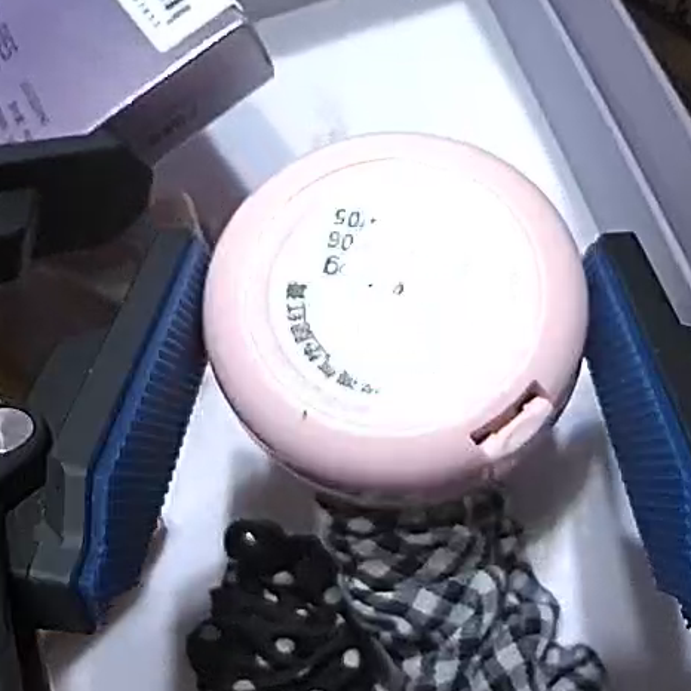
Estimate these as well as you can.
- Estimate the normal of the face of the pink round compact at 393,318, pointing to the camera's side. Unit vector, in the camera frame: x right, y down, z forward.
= [-0.12, -0.27, -0.96]
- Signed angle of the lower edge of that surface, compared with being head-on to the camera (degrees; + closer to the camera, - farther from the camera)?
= 17
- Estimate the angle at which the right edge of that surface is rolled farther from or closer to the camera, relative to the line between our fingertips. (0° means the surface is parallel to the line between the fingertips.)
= 4 degrees closer
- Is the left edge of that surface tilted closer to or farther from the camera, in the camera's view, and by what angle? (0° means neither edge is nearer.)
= 4 degrees farther
